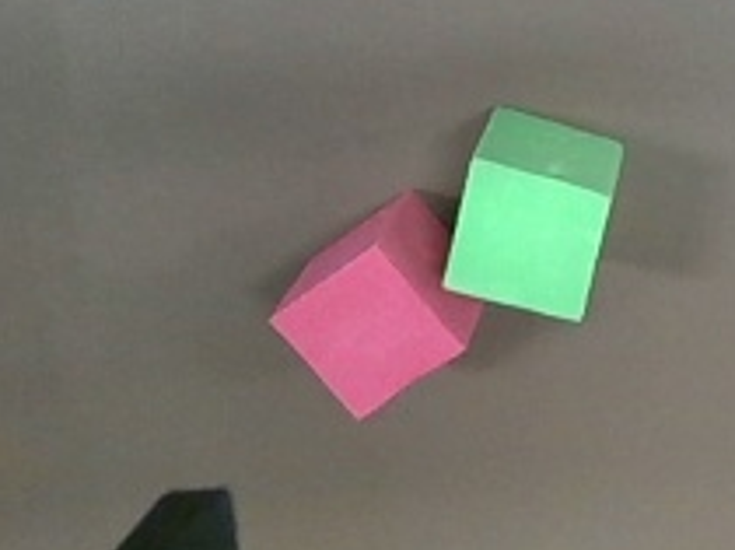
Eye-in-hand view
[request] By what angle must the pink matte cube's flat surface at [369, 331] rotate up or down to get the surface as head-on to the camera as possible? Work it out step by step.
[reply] Normal (right, down, forward): (-0.25, 0.44, -0.86)
Result: turn it up by 29°
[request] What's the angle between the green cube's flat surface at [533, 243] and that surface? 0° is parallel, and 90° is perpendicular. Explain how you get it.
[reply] Normal (right, down, forward): (-0.25, 0.44, -0.87)
Other normal: (-0.25, 0.44, -0.86)
Result: 1°
